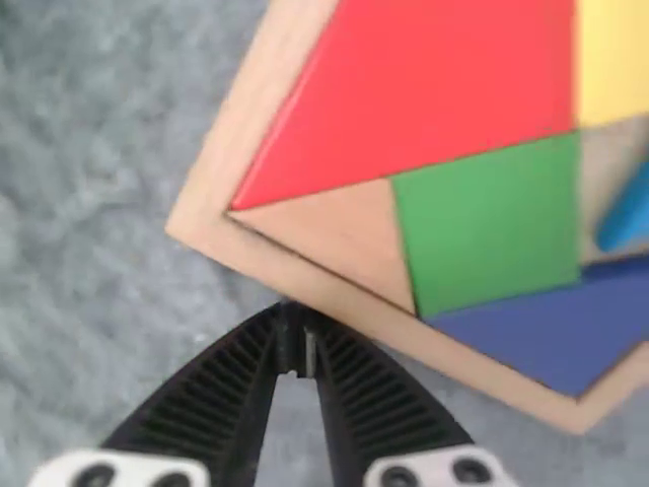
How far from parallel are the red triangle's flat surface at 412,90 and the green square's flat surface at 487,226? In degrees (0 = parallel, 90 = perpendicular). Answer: 2°
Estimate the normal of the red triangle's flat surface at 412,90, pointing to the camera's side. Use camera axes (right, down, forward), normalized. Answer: (-0.01, 0.38, -0.93)
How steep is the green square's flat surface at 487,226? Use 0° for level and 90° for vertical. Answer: 2°
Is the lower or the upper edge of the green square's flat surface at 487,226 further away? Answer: lower
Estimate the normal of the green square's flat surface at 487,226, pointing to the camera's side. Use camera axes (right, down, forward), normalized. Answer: (-0.04, 0.37, -0.93)
